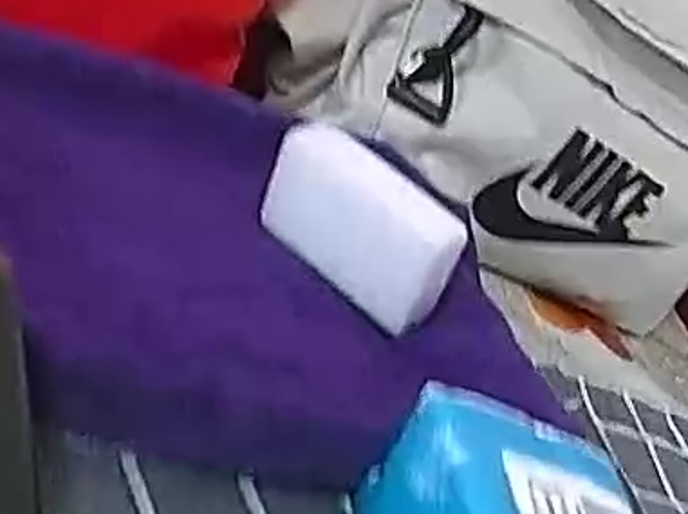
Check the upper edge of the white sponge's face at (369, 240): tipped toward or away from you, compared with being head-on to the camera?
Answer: Toward me
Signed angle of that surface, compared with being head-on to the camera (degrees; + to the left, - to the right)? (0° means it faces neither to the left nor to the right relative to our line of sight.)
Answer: 30
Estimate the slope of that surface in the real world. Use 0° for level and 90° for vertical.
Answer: 83 degrees
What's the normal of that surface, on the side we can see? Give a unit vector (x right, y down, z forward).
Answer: (-0.51, 0.27, -0.82)
